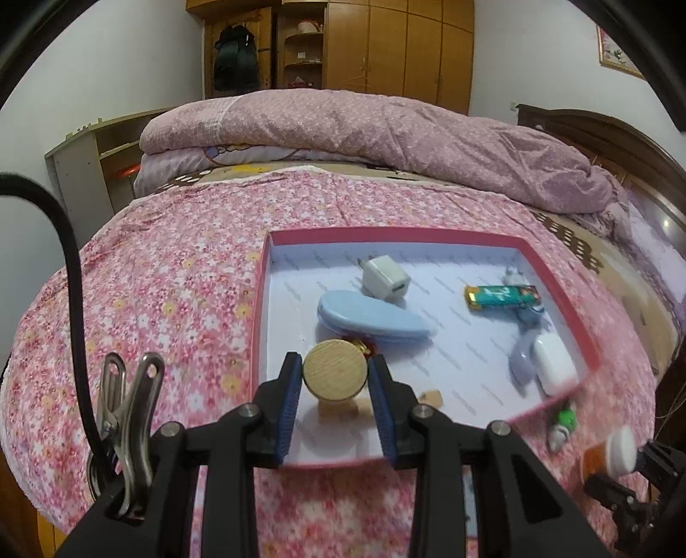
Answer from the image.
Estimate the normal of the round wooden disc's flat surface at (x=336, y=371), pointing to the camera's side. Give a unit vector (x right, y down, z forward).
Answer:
(0.02, -0.58, -0.82)
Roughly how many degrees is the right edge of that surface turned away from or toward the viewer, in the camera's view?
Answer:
0°.
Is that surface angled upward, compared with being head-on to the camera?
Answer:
Yes.
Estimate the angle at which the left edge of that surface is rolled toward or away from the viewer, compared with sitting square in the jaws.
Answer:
1° away.
